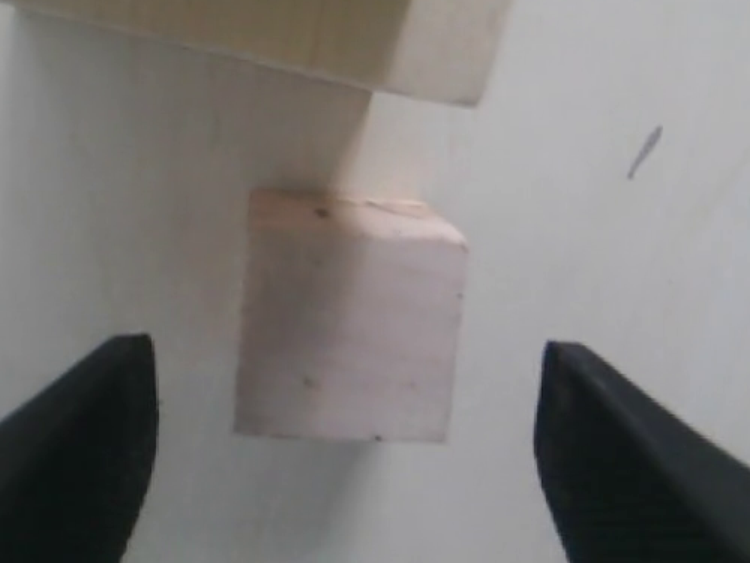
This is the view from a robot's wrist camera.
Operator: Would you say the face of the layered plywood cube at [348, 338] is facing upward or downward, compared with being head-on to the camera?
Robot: downward
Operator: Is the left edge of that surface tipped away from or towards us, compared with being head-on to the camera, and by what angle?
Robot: 6 deg towards us
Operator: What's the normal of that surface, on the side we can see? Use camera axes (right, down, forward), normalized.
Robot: x=0.14, y=0.23, z=-0.96
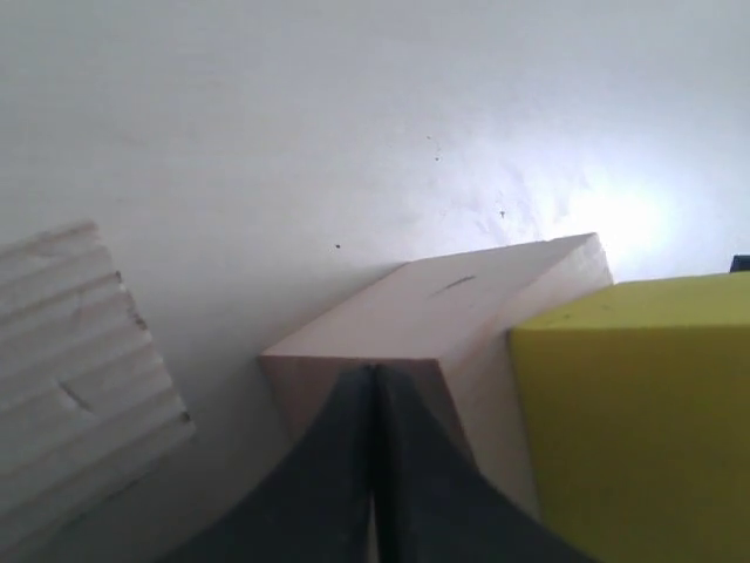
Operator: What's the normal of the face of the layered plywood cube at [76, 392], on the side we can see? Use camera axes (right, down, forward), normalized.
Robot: x=0.66, y=-0.09, z=-0.75
